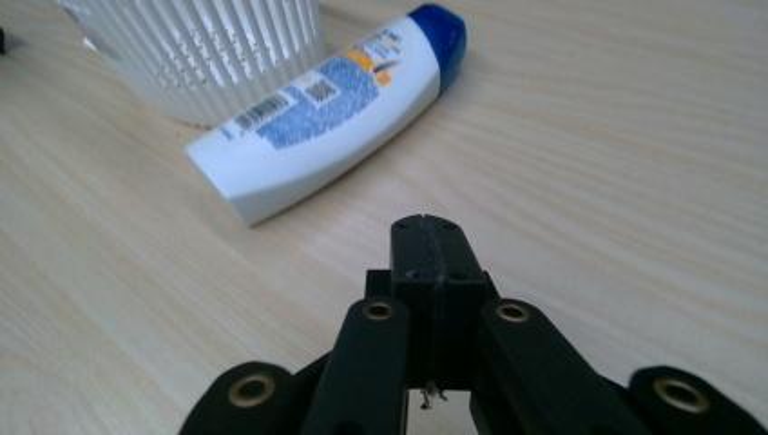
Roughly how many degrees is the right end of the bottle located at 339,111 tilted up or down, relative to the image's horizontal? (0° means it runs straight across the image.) Up by 36°
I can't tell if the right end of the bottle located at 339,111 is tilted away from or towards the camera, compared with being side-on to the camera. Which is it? Away
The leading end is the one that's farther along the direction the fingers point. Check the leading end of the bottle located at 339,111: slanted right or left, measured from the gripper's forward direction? Right
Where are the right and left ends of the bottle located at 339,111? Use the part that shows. 462,21 and 222,197
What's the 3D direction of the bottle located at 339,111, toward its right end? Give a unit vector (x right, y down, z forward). [0.71, -0.63, 0.31]
